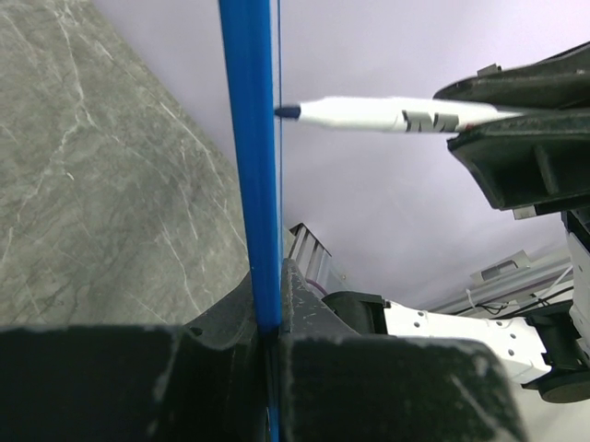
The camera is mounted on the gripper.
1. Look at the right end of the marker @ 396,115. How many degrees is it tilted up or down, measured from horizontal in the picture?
Down by 1°.
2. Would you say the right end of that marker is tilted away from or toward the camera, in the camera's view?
Away from the camera.
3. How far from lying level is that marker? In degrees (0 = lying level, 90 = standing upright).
32°.
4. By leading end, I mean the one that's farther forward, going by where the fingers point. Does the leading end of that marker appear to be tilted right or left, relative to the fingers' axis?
Right.
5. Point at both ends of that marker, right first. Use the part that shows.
539,117 and 275,114
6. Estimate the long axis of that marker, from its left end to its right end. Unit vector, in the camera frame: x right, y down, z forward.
[0.90, -0.12, 0.43]
